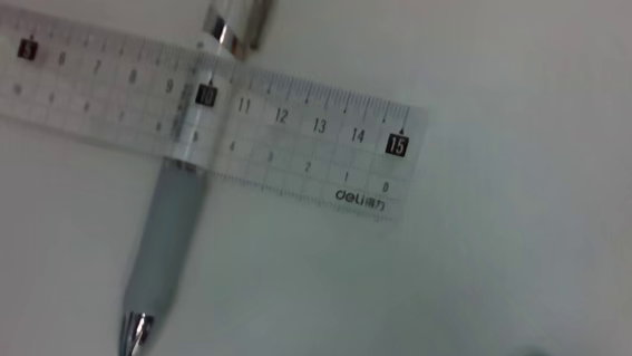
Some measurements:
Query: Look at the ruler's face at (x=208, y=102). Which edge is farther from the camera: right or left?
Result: the left edge
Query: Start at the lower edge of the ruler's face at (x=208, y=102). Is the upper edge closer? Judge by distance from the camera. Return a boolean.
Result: false
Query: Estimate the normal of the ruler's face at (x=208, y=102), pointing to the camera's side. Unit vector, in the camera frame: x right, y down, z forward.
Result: (-0.20, -0.18, -0.96)
